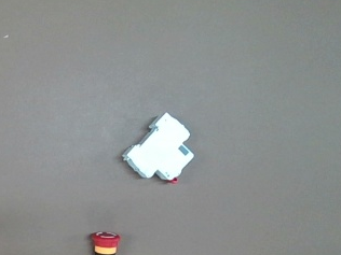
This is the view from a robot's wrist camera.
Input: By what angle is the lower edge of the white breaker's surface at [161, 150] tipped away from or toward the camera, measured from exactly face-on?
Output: 2 degrees toward
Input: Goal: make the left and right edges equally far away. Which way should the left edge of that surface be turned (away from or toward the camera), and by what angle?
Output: Turn it 16 degrees away from the camera
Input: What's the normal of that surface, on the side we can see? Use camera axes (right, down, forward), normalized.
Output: [0.30, -0.08, -0.95]
